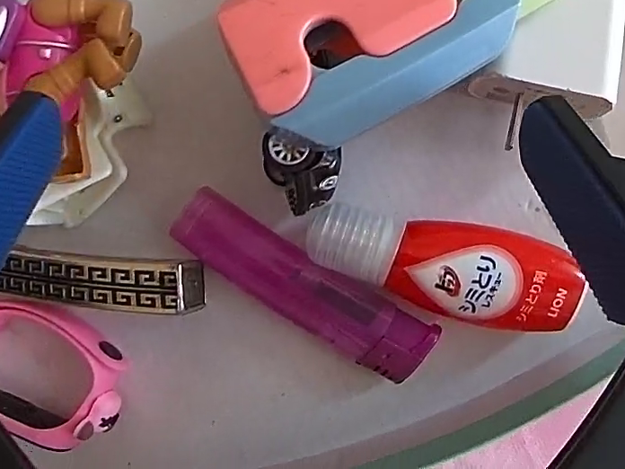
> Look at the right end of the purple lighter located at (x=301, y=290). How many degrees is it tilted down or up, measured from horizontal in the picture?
33 degrees down.
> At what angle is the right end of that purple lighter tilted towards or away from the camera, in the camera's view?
4 degrees towards.
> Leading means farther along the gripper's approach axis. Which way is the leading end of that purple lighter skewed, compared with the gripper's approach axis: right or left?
Left.
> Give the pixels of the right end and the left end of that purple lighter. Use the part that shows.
(x=424, y=362) and (x=185, y=206)
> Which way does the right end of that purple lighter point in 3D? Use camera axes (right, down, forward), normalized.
[0.82, 0.57, -0.11]
